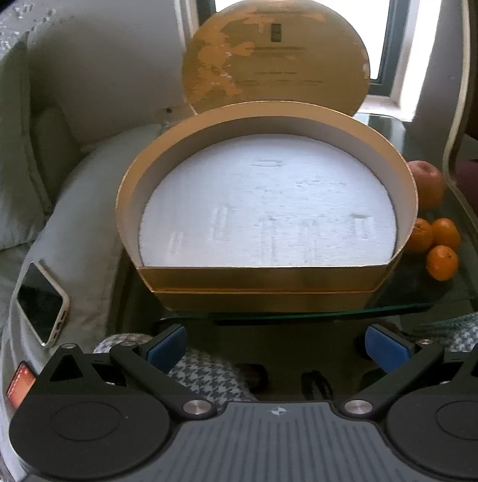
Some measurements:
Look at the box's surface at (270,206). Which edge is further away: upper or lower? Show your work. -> Normal (right, down, forward): x=-0.13, y=-0.59, z=-0.80
Result: the upper edge
